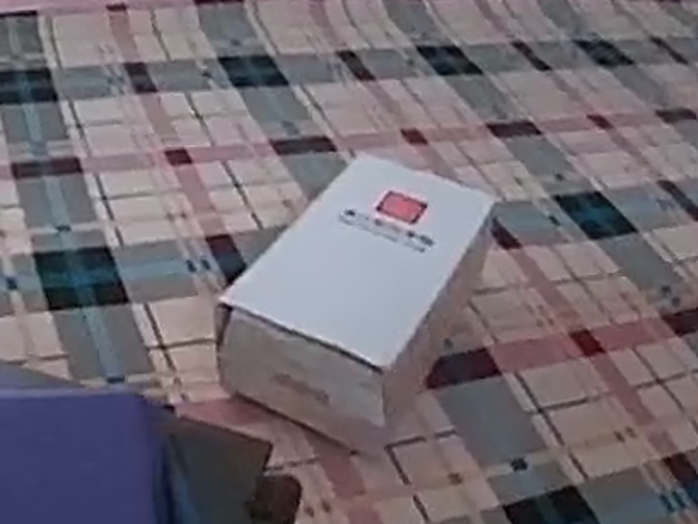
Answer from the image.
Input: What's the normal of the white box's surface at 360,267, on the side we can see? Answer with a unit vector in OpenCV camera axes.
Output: (0.16, -0.78, -0.60)
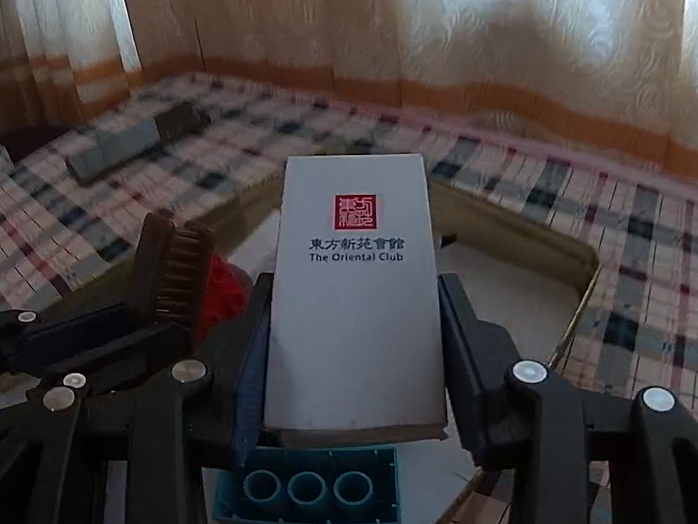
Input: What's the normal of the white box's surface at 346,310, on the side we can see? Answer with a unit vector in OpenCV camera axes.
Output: (-0.05, -0.42, -0.90)
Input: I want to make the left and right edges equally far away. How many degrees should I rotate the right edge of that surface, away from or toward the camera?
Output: Turn it away from the camera by 4 degrees
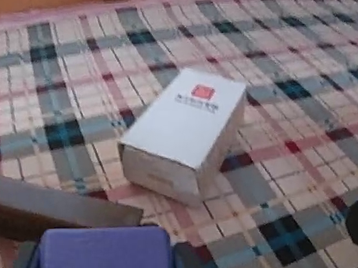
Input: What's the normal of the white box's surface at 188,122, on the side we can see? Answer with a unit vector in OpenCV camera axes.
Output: (0.07, -0.75, -0.66)
